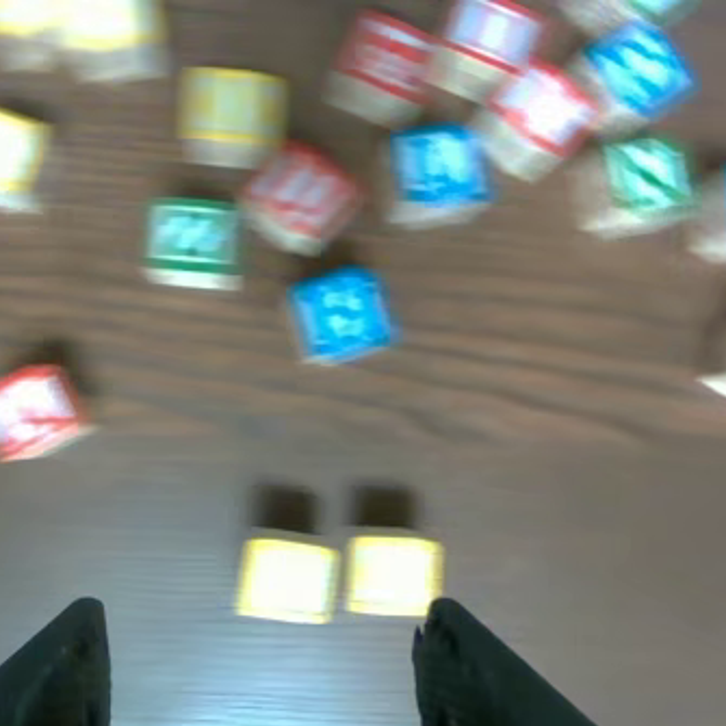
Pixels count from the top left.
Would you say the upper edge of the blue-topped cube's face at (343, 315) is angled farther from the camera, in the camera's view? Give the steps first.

Normal (right, down, forward): (0.18, -0.07, -0.98)
Result: Yes.

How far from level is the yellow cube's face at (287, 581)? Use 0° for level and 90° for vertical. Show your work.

Normal (right, down, forward): (0.18, -0.09, -0.98)
Up: (0.18, -0.09, -0.98)
Result: 0°.

